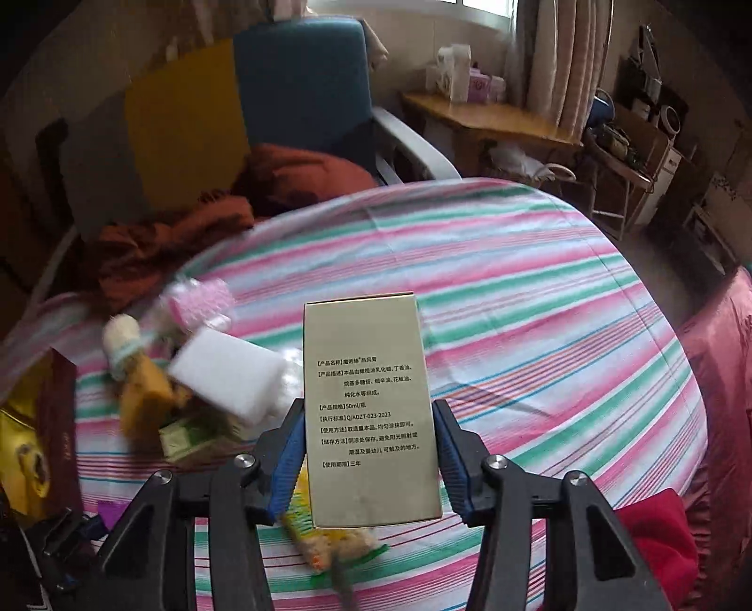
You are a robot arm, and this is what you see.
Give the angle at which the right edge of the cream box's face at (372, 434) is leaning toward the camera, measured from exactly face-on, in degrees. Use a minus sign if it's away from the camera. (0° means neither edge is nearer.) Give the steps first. Normal (right, down, forward): [-0.02, -0.47, -0.88]
Result: 2
